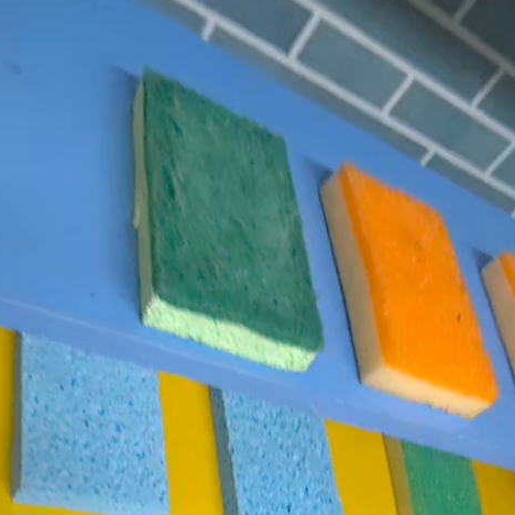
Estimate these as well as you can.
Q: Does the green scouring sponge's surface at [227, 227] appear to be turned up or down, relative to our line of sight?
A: up
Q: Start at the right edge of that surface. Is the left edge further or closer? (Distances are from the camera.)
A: closer
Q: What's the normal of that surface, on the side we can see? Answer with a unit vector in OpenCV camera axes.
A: [0.53, -0.63, -0.57]
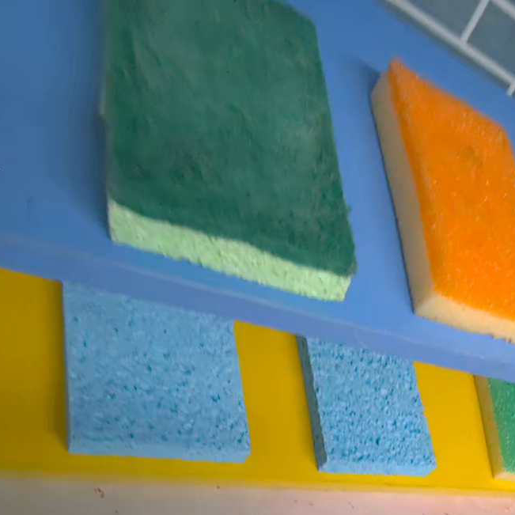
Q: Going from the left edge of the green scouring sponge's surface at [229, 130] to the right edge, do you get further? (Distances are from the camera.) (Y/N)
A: Y
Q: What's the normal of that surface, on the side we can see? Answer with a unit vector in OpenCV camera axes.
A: [0.31, -0.63, -0.71]
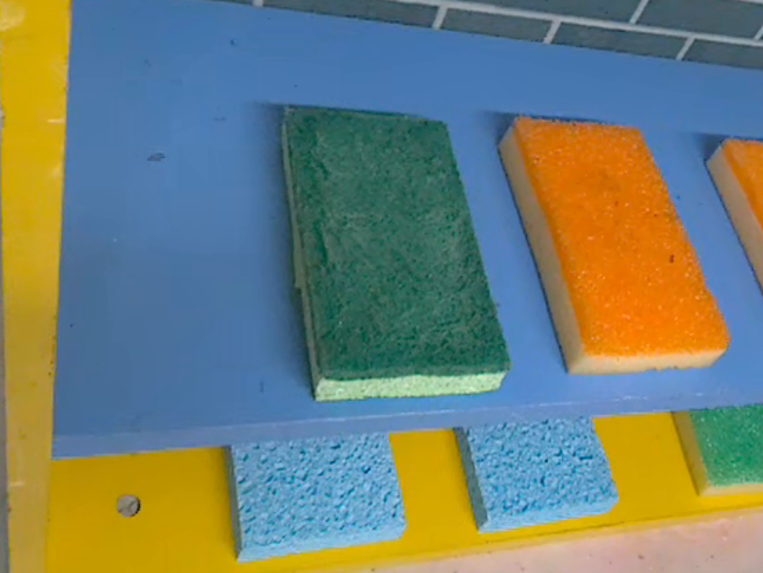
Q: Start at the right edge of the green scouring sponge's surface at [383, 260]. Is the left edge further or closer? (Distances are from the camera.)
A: closer
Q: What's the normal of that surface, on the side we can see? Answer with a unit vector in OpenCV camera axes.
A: [0.25, -0.56, -0.79]
